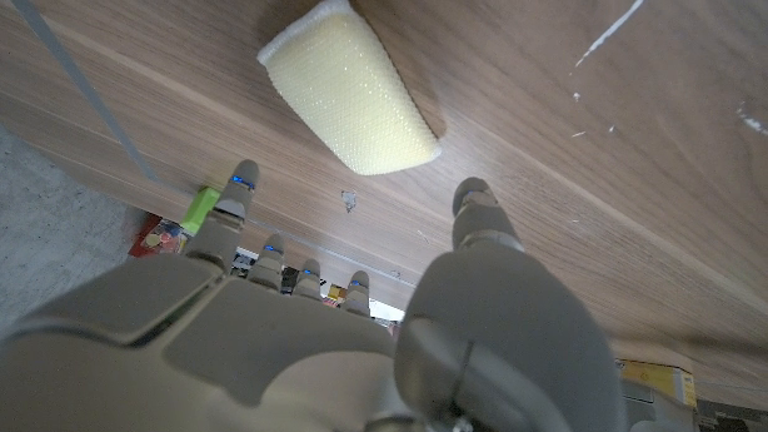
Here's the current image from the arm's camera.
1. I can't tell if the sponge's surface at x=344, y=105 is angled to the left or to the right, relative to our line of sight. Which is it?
left
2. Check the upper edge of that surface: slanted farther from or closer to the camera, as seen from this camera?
closer
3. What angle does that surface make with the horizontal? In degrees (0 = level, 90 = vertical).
5 degrees
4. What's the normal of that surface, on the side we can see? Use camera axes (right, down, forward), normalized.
(-0.22, 0.83, -0.51)
